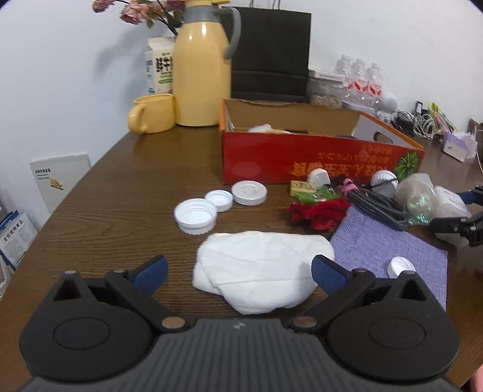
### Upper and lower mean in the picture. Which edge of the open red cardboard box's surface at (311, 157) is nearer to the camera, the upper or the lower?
The upper edge

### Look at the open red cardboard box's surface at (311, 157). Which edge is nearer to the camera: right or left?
The left edge

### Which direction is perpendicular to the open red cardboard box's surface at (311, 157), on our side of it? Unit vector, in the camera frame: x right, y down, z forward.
[0.07, 0.60, -0.80]

